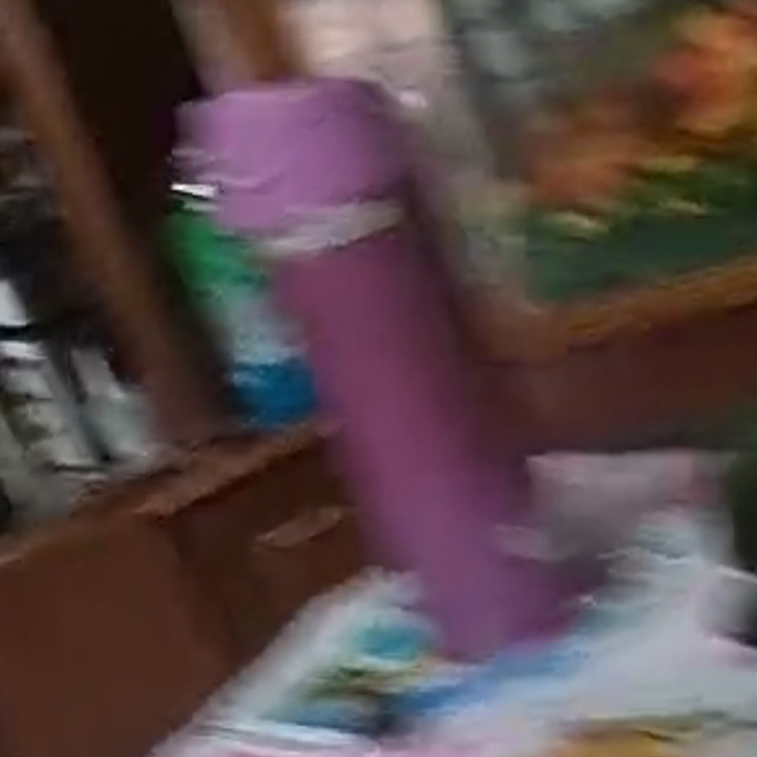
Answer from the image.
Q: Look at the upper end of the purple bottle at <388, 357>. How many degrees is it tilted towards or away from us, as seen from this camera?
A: Towards by 6°.
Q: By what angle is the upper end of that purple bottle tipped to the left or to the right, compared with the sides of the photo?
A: Left by 23°.
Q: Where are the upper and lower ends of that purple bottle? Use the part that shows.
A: <269, 69> and <511, 650>
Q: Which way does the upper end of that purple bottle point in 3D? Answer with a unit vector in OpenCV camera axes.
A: (-0.39, -0.91, -0.11)
